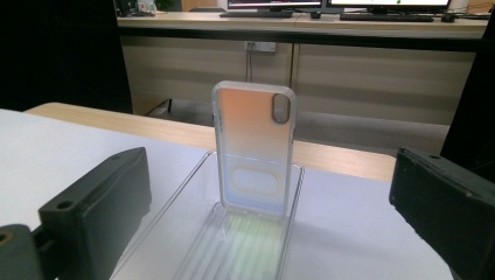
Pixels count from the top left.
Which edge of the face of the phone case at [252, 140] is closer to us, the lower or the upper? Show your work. Normal (right, down, forward): x=-0.25, y=0.54, z=-0.80
Result: Upper
